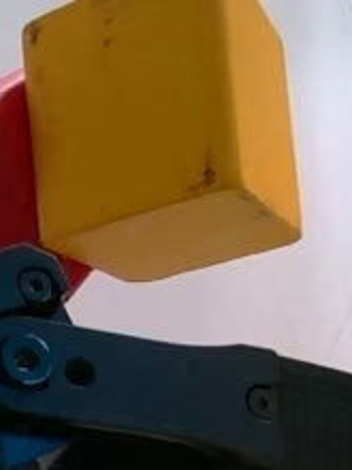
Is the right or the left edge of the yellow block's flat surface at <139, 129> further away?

Left

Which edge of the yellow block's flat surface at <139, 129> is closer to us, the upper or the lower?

Lower

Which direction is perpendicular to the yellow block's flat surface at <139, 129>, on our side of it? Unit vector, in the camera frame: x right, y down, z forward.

(-0.36, -0.28, -0.89)

